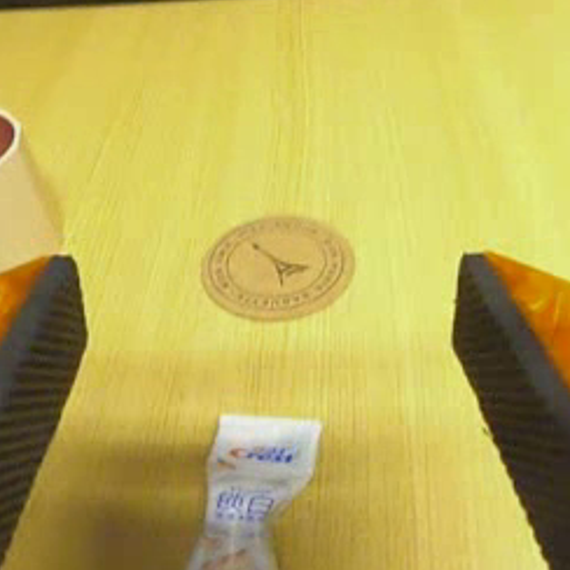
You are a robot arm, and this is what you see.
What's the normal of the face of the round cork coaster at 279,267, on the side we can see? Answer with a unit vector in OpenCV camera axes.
x=-0.10, y=-0.58, z=-0.81
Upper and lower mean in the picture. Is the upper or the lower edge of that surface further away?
Upper.
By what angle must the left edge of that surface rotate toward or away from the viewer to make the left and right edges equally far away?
Turn it toward the viewer by 8 degrees.
